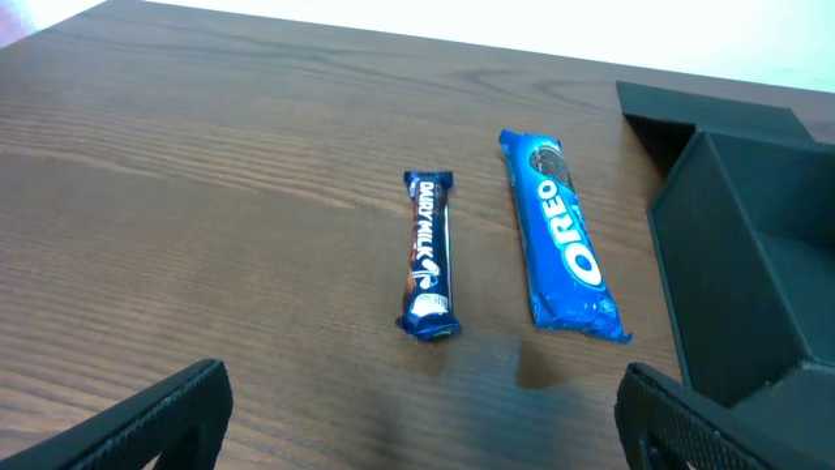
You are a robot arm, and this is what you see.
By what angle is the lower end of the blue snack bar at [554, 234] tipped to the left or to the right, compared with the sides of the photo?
to the right by 14°
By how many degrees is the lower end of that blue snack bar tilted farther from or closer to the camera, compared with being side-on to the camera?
closer to the camera by 40°
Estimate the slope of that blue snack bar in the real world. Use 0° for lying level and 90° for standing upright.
5°
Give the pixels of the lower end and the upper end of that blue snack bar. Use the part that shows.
[582, 350] and [526, 122]
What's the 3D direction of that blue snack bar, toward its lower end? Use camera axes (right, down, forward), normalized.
[-0.01, 0.78, -0.63]
